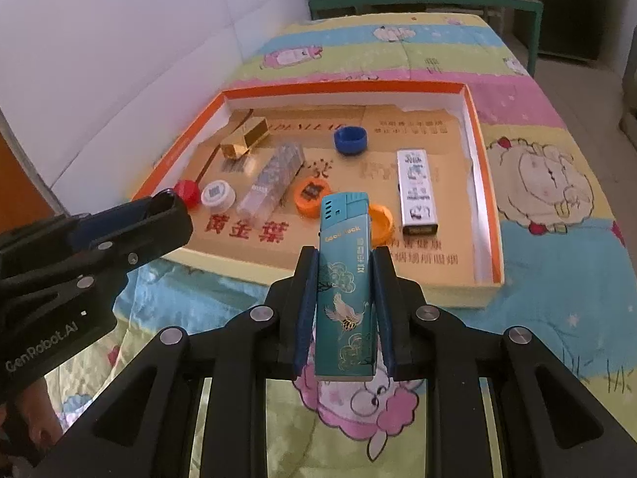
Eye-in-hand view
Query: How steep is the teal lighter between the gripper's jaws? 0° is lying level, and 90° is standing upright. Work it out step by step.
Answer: Ends: upper <346, 192>; lower <342, 381>
Axis, lower to upper (right, down, forward): (0.06, -0.92, 0.38)
Up: (-0.19, -0.56, -0.80)
Result: 12°
